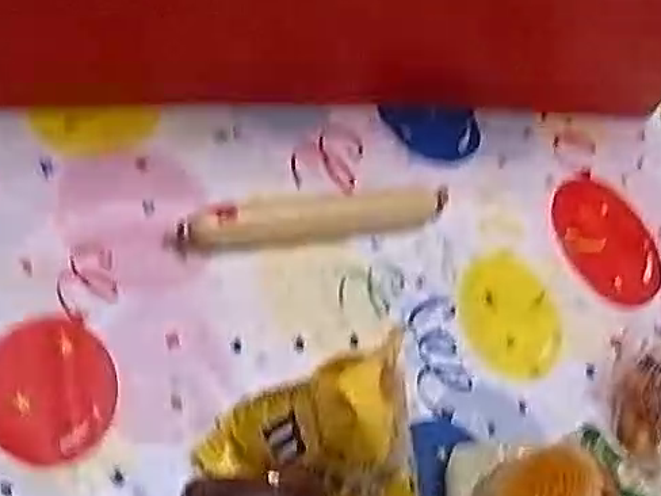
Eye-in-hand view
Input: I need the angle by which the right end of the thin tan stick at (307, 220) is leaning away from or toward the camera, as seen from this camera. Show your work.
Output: Ends: right (445, 206); left (167, 236)
Axis, left to right (right, down, forward): x=0.88, y=-0.11, z=0.47
Result: 28° away from the camera
